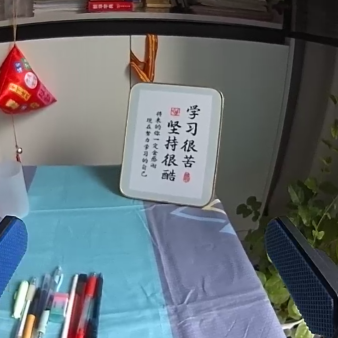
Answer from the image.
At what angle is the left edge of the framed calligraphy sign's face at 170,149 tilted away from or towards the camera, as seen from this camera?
6 deg away
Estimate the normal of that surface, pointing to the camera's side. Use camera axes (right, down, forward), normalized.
(-0.12, 0.06, -0.99)
